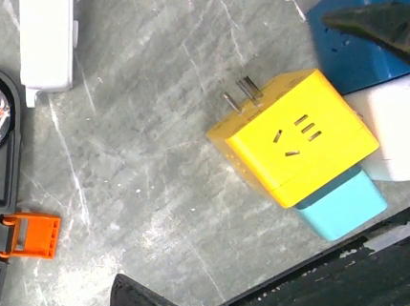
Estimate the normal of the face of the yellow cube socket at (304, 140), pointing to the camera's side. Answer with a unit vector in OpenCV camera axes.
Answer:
(0.22, 0.11, -0.97)
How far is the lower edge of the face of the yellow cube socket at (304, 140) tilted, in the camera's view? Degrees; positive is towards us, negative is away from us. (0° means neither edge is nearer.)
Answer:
-6
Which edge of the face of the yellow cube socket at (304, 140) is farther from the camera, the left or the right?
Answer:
Right
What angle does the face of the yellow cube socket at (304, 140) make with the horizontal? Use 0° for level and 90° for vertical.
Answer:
0 degrees
